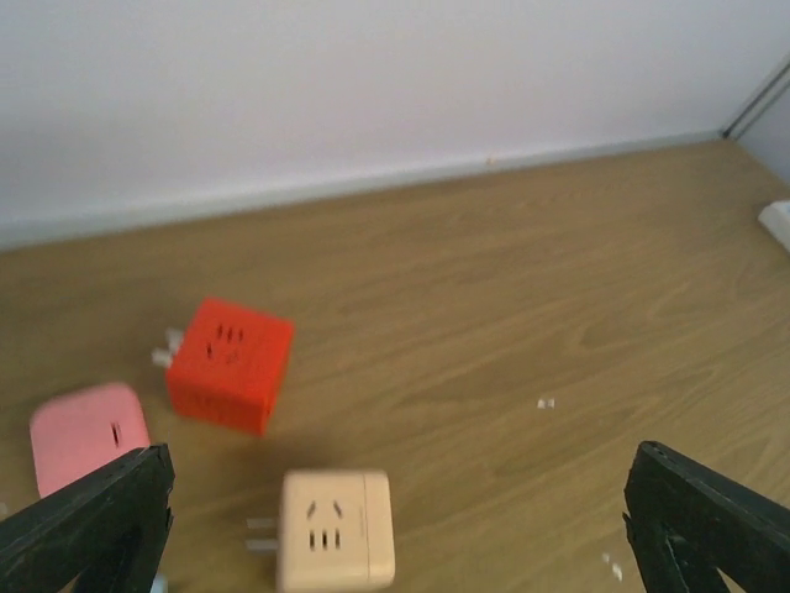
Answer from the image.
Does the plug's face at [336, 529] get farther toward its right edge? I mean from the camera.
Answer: yes
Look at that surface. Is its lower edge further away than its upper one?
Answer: no
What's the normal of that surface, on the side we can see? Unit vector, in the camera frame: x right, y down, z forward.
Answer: [0.25, -0.58, -0.77]
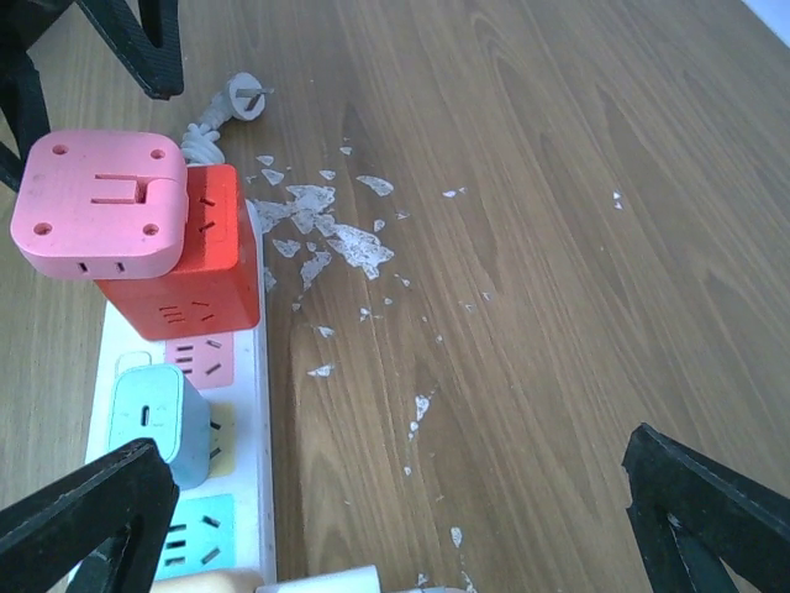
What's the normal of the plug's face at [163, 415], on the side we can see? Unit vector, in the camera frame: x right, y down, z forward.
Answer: [0.04, -0.50, -0.86]
